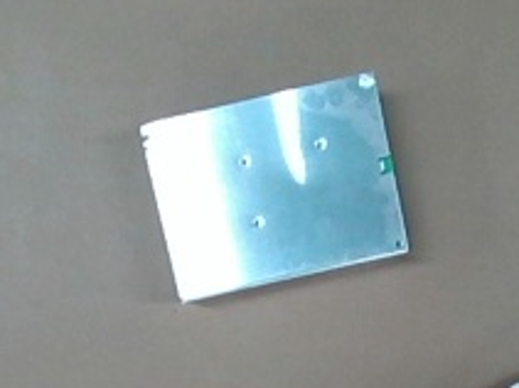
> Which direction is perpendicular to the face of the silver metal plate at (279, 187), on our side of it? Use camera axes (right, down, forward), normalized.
[-0.02, -0.08, -1.00]
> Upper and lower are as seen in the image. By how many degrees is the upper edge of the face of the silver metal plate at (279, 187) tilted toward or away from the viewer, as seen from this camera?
away by 5 degrees
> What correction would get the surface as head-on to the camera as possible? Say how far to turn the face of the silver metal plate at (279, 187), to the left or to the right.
0 degrees
